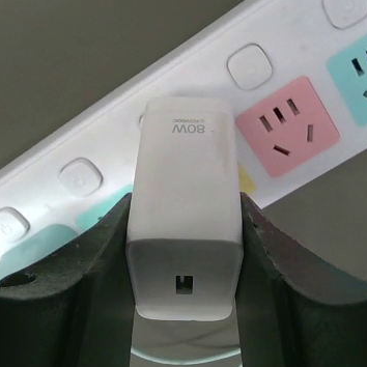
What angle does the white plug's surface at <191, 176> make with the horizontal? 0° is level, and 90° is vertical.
65 deg.
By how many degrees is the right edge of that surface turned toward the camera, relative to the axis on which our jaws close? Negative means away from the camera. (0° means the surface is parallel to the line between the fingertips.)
-1
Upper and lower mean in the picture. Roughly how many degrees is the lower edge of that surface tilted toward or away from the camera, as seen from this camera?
38 deg toward.
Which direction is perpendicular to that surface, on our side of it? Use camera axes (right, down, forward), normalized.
(0.00, -0.60, -0.80)
